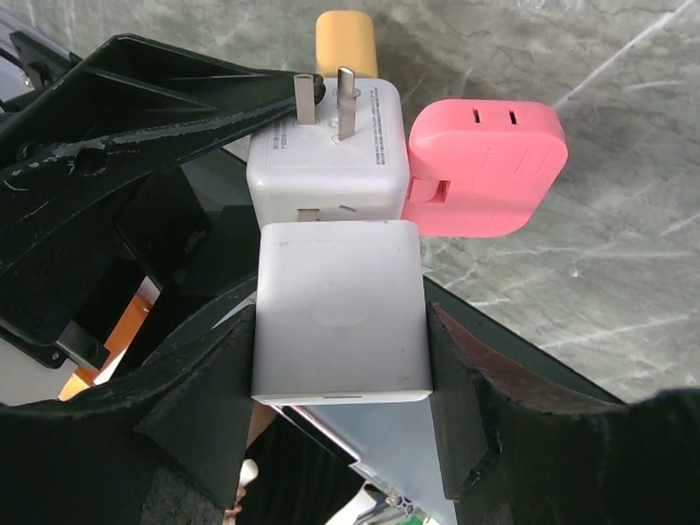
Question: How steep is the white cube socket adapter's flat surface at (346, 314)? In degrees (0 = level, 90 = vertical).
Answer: 74°

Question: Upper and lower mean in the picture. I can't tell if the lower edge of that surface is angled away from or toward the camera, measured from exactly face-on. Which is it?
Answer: toward the camera

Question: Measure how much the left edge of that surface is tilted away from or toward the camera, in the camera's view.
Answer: 2° away from the camera

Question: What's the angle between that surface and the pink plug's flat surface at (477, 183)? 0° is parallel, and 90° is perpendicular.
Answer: 81°

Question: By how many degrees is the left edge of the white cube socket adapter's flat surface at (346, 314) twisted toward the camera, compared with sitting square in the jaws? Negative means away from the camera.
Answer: 0

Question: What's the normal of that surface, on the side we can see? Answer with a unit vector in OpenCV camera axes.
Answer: (-0.02, -0.38, -0.92)

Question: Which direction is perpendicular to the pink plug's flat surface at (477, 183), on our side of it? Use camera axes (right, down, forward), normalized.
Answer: (-0.12, 0.85, -0.52)

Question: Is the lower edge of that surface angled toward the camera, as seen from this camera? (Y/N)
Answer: N

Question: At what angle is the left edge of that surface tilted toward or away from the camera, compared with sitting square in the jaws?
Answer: 6° away from the camera

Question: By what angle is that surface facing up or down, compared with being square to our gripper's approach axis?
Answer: 8° down

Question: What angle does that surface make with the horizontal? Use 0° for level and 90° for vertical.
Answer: 28°

